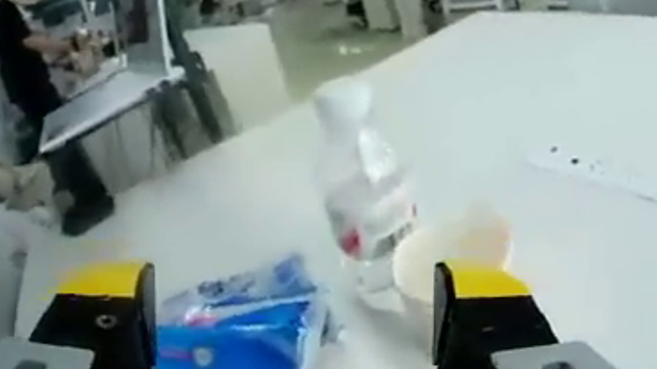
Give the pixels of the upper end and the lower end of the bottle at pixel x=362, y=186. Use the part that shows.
x=338, y=80 and x=382, y=292
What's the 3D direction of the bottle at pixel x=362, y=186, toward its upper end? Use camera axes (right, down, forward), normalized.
(-0.21, -0.91, -0.35)
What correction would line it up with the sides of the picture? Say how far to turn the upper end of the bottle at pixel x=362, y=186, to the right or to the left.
turn it 11 deg right
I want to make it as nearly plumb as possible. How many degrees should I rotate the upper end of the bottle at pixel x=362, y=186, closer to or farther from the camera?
turn it 12 deg closer to the camera
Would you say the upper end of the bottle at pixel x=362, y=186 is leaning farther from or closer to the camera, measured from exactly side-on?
closer
